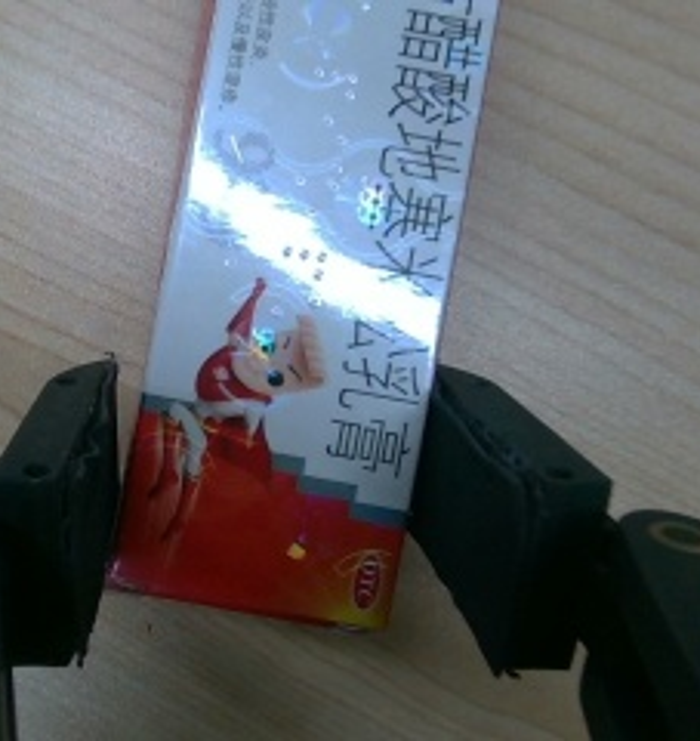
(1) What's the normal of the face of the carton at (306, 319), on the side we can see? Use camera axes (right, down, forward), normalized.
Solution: (0.16, 0.02, -0.99)
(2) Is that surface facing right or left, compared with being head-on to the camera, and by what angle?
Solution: right by 6°
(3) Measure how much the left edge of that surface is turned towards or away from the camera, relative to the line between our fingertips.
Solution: away from the camera by 3°
